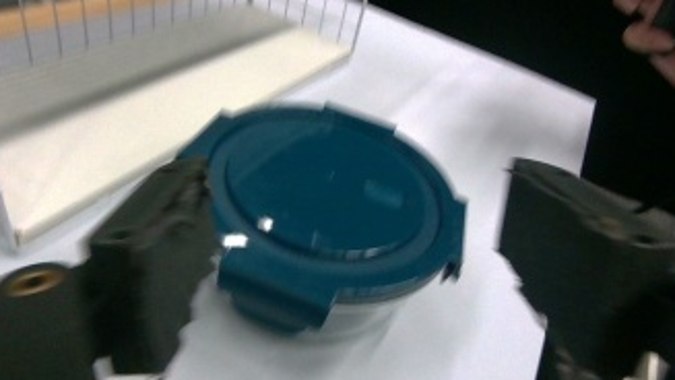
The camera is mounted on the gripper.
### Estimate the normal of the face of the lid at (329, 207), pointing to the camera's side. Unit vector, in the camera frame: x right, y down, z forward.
x=0.23, y=-0.73, z=-0.65

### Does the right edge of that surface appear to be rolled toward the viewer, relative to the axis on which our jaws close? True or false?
False

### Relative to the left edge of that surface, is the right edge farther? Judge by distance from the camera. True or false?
True

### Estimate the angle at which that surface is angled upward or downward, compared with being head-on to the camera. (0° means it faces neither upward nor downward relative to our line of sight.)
Up by 46 degrees

